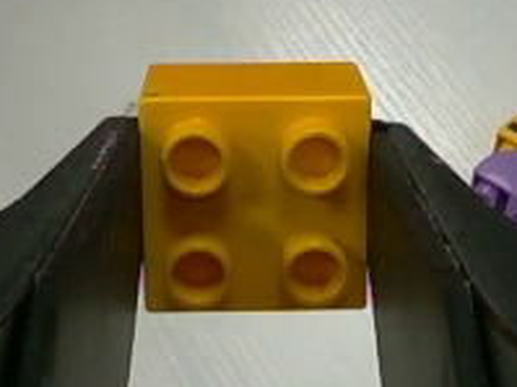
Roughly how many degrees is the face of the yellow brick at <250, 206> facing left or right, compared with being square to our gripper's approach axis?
0 degrees

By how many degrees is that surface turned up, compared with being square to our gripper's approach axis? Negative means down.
40

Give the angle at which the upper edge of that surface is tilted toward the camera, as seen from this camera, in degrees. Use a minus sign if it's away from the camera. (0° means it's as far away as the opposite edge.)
20

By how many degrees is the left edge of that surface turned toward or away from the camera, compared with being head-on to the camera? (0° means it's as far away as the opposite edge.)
away by 1 degree

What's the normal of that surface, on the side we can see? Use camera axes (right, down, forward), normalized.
[-0.01, 0.33, -0.94]

